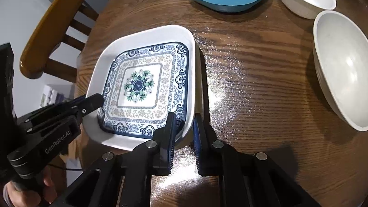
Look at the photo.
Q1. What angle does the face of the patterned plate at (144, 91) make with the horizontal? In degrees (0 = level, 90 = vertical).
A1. 2 deg.

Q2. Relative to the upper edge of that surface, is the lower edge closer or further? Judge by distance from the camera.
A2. Closer.

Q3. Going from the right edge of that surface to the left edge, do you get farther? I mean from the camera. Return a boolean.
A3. True

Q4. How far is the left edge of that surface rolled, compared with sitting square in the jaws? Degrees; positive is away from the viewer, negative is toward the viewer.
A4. 17

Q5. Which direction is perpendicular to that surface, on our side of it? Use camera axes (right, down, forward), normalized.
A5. x=-0.29, y=-0.24, z=-0.93

